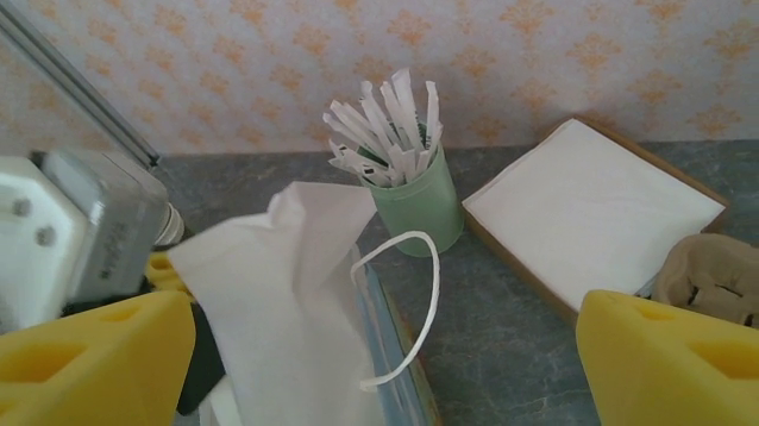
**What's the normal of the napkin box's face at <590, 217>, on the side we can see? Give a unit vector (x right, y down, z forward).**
x=-0.29, y=-0.55, z=-0.78

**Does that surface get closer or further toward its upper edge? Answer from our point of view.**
Further

